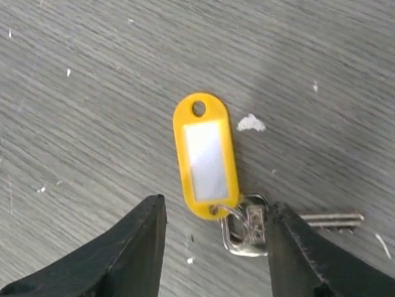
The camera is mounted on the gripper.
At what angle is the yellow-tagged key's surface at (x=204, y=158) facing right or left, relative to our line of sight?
left by 17°
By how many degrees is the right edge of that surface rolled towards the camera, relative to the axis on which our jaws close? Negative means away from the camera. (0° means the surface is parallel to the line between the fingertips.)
15
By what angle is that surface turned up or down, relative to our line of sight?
down by 7°
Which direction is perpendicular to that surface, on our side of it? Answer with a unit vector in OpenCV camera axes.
(-0.31, 0.09, -0.95)
